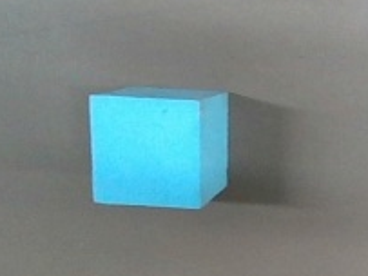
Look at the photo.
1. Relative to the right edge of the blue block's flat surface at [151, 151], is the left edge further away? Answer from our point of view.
Yes
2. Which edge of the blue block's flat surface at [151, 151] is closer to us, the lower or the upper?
The upper edge
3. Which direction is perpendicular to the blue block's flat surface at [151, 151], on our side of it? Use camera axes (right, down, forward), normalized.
x=-0.29, y=0.12, z=-0.95
